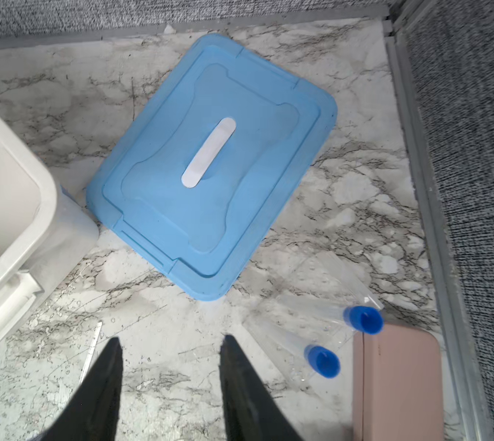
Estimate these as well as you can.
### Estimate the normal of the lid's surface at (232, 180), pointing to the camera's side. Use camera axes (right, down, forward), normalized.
x=0.20, y=-0.19, z=-0.96

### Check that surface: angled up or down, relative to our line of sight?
up

